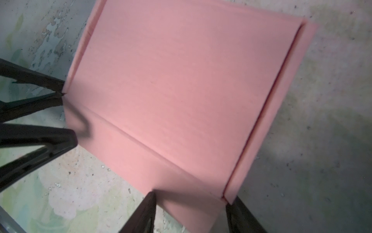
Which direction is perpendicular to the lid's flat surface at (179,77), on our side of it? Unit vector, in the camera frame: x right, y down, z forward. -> x=-0.27, y=-0.13, z=-0.95
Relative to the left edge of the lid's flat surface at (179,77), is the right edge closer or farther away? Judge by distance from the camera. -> closer
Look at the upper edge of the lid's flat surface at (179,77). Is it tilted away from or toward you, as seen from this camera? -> away from me
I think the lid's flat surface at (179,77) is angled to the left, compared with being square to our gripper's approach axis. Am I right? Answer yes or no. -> yes
